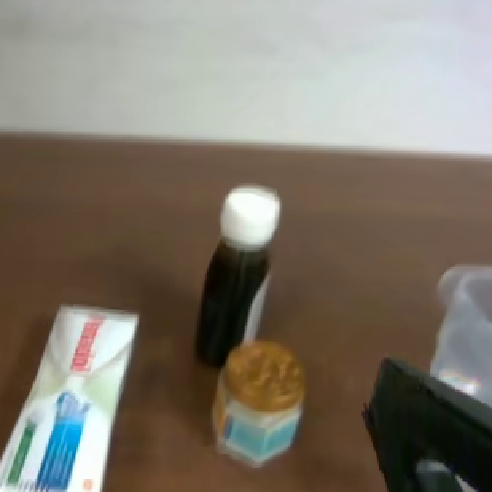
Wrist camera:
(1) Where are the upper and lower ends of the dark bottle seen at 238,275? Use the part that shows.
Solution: 257,186 and 217,367
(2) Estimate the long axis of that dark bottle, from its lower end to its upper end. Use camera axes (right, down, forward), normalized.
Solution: [0.19, -0.87, -0.46]
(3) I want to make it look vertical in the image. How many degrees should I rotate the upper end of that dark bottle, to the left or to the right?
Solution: Turn it left by 12°.
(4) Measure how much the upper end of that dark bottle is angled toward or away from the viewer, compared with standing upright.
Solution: Away by 6°.
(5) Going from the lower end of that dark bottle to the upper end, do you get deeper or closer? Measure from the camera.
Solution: Closer.
